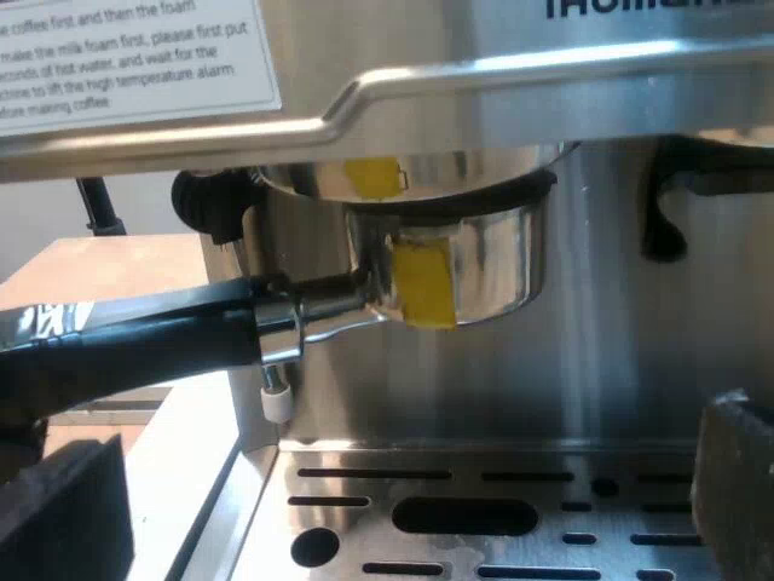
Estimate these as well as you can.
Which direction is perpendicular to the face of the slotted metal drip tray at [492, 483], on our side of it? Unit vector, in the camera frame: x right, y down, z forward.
(-0.12, -0.87, -0.49)

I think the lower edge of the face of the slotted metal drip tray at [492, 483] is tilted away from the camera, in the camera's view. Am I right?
no

